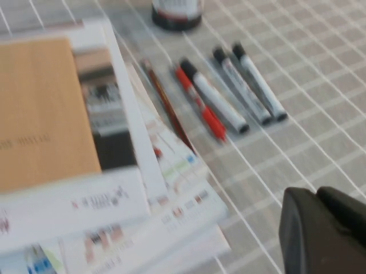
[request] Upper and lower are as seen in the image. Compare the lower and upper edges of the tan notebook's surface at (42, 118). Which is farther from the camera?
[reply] upper
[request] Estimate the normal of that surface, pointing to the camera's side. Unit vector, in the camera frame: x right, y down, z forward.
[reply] x=0.15, y=-0.58, z=-0.80
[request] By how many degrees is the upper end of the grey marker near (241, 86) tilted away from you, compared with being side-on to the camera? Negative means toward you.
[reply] 34
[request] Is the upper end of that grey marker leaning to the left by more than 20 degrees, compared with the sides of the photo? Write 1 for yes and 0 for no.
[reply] 1
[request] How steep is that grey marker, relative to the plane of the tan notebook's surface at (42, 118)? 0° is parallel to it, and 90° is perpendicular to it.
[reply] 2 degrees
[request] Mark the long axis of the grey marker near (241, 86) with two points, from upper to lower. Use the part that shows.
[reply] (215, 48) and (267, 123)
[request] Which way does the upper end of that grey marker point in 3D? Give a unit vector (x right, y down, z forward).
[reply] x=-0.39, y=-0.76, z=0.52
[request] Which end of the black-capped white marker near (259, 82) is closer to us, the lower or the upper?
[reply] lower
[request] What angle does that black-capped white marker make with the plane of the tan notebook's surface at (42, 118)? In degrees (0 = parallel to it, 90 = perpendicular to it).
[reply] 0 degrees
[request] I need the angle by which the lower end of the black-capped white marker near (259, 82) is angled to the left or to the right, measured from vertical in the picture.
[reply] right by 32 degrees
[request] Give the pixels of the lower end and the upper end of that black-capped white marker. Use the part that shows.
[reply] (283, 120) and (235, 43)
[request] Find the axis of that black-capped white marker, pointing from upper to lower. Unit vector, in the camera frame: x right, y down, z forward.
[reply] x=0.33, y=0.79, z=-0.52
